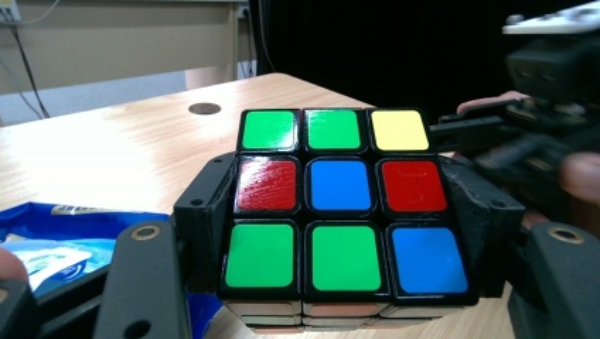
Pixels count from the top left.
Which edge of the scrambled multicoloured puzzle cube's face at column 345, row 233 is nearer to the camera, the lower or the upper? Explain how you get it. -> Normal (right, down, forward): x=-0.02, y=-0.51, z=-0.86
Result: the lower edge
